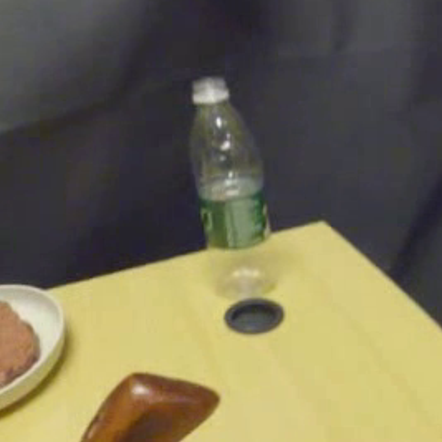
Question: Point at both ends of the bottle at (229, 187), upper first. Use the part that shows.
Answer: (208, 77) and (244, 297)

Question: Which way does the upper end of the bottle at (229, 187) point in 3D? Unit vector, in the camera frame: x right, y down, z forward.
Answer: (-0.12, -0.96, -0.25)

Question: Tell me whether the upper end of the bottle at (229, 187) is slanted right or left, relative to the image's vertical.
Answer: Left.

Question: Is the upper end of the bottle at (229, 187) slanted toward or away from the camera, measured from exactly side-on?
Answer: Toward the camera.

